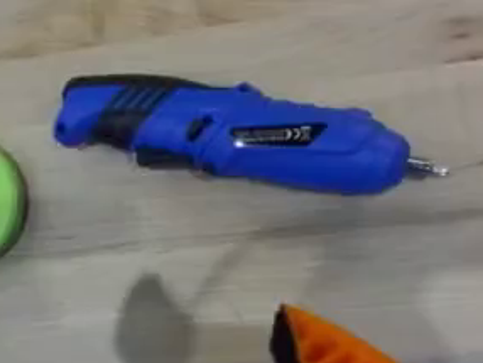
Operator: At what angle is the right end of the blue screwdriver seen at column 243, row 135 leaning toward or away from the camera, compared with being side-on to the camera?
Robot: 5° toward
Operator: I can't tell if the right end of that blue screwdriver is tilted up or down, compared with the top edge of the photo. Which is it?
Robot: down
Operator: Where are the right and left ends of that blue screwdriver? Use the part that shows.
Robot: column 447, row 172 and column 58, row 101
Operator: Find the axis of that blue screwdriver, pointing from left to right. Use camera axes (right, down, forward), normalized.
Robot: [0.97, 0.22, -0.07]
